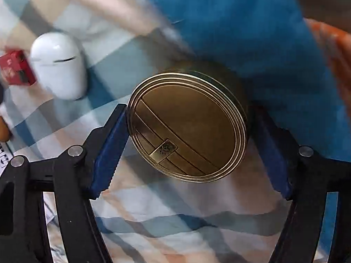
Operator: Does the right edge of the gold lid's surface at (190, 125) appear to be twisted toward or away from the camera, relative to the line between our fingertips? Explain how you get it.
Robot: Normal (right, down, forward): x=-0.28, y=0.54, z=-0.79
Line between the fingertips: x=1.00, y=0.01, z=-0.06
Result: Toward the camera
